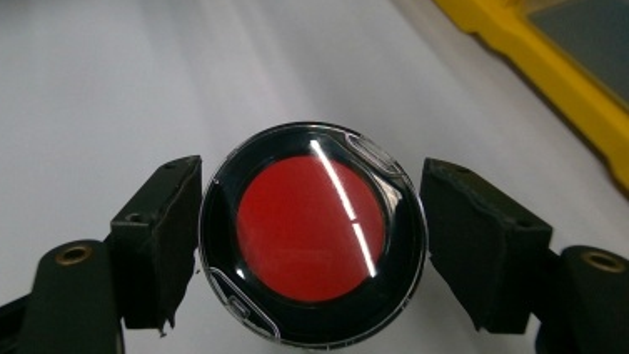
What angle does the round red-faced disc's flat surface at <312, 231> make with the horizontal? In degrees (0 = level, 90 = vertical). 7 deg
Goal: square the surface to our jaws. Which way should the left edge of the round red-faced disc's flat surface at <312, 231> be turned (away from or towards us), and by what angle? Turn it towards us by 1 deg
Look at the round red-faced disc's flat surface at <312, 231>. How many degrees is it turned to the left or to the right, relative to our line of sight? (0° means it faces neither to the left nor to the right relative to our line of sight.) Right by 5 deg
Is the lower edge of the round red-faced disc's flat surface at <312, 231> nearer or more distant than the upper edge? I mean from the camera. Nearer
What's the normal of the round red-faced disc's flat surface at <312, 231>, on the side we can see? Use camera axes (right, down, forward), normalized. [0.09, -0.32, -0.94]
